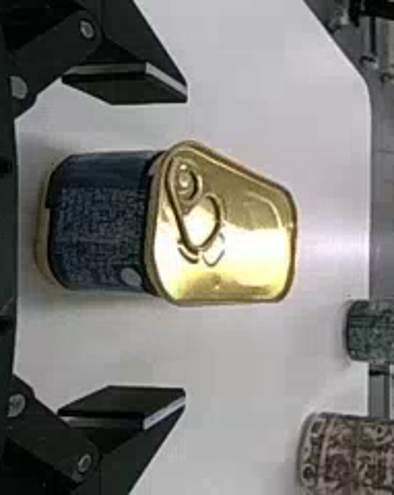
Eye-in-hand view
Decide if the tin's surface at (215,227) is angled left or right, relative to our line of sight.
right

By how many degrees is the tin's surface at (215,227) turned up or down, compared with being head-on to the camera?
0°

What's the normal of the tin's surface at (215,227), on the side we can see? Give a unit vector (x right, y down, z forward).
[0.78, 0.02, -0.63]

